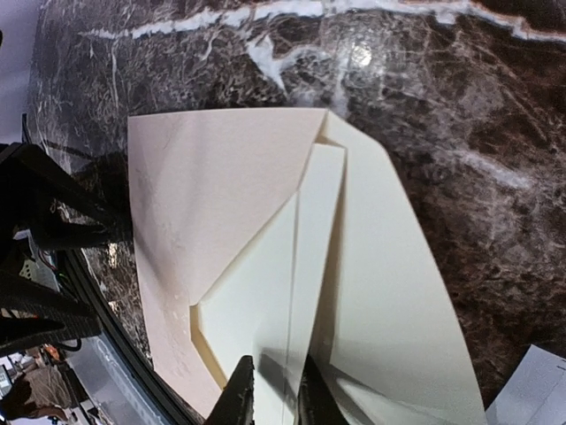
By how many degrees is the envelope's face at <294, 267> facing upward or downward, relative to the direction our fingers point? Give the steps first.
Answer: Normal (right, down, forward): [-0.58, 0.17, -0.80]
Fingers: [-0.02, -0.43, 0.90]
Result: 13 degrees upward
